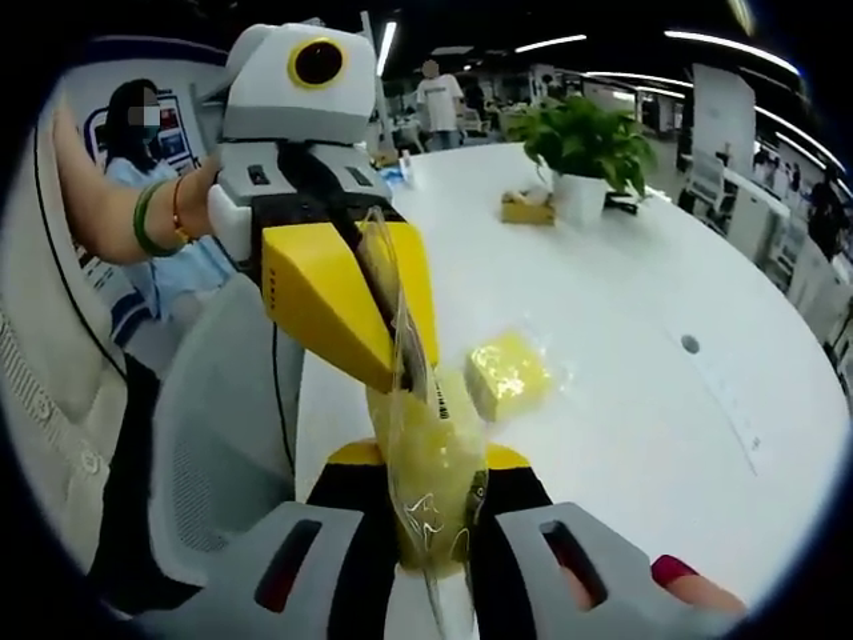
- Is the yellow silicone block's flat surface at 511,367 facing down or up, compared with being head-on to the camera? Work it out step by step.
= Normal (right, down, forward): (-0.13, -0.74, -0.66)
Result: Up
